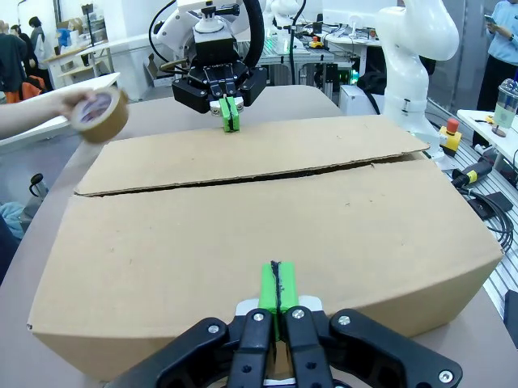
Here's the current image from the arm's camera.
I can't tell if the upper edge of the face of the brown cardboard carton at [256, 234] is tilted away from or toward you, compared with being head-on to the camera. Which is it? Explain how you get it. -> Normal (right, down, forward): (-0.04, -0.78, -0.63)
Result: Away
